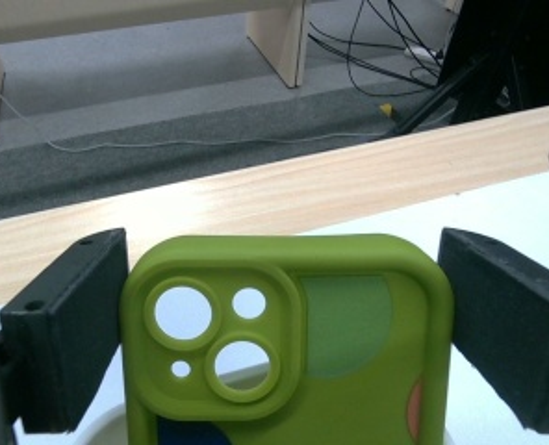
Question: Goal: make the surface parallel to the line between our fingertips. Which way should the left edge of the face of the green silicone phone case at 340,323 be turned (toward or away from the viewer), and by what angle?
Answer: 0 deg.

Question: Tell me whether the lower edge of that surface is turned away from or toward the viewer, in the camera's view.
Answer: Away.

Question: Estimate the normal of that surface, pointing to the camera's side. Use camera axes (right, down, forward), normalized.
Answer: x=0.06, y=0.09, z=-0.99

